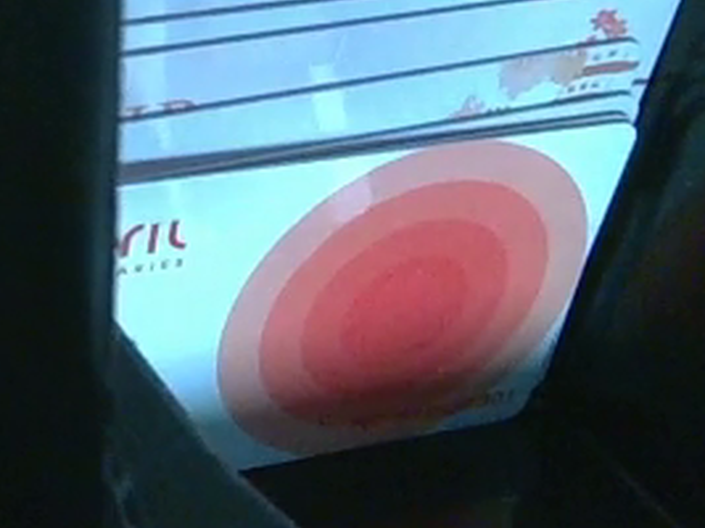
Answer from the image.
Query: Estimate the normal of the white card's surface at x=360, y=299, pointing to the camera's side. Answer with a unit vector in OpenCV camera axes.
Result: [0.52, 0.53, -0.67]
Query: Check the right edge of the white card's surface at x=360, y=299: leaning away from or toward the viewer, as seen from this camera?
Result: Away from the viewer
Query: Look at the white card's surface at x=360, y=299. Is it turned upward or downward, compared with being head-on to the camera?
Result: Downward
